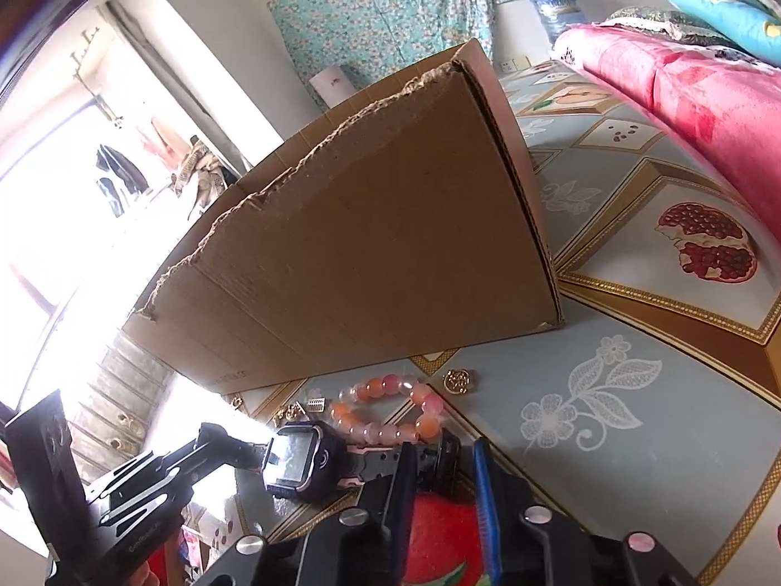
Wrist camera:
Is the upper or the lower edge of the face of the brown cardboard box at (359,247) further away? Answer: lower
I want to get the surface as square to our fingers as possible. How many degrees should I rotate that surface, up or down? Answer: turn it 44° up
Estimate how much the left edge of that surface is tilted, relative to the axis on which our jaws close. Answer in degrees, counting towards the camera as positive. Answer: -5
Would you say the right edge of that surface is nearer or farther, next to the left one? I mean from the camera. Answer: nearer
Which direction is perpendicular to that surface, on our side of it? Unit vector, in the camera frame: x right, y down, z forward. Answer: (-0.18, 0.72, -0.67)
